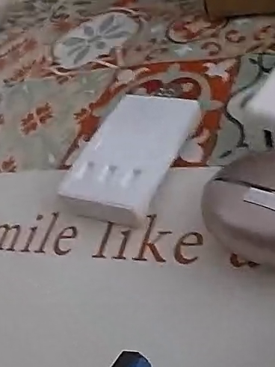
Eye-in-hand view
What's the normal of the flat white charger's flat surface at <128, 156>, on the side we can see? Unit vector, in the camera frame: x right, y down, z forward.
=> x=-0.29, y=-0.64, z=-0.71
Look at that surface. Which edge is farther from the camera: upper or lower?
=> The upper edge
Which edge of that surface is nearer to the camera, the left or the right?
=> The right edge
